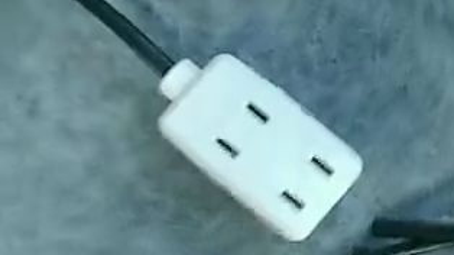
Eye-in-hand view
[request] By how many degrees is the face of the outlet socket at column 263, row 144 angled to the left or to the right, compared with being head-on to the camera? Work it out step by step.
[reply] Normal (right, down, forward): [-0.14, -0.13, -0.98]
Result: To the left by 5°.
